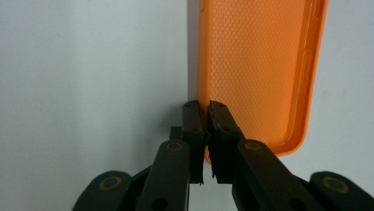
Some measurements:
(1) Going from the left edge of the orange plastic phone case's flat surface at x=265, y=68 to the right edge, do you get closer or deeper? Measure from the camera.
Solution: Deeper
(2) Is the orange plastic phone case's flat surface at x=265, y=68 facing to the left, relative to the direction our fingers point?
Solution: No
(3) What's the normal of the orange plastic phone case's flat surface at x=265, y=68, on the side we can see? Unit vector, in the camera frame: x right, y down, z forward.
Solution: x=0.27, y=0.17, z=-0.95
